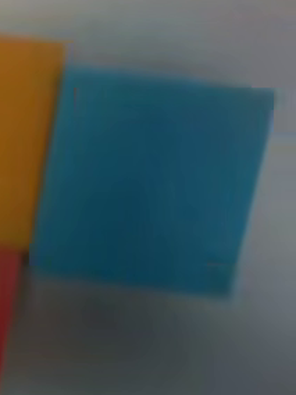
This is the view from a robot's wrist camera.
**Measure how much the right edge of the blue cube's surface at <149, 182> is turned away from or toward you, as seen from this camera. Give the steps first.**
Normal (right, down, forward): (0.23, 0.03, -0.97)
Result: away by 13°

